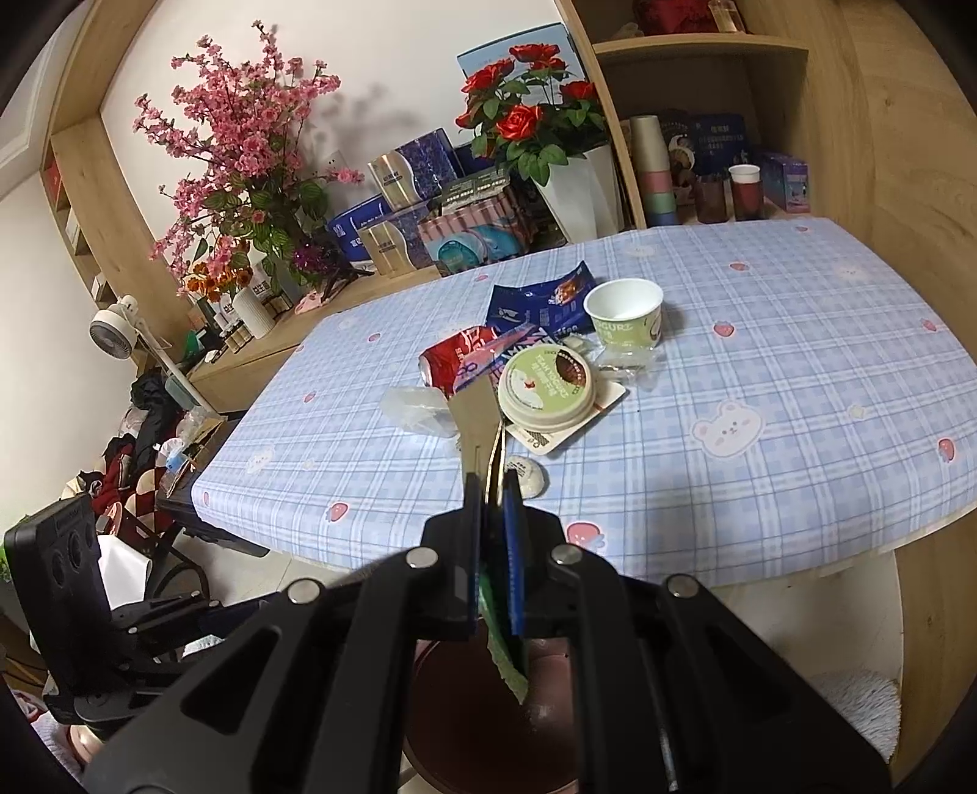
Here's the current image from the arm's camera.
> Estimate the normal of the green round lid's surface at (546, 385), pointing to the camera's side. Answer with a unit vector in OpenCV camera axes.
[-0.18, -0.52, -0.83]
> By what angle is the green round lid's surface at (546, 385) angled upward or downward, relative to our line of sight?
up by 33°
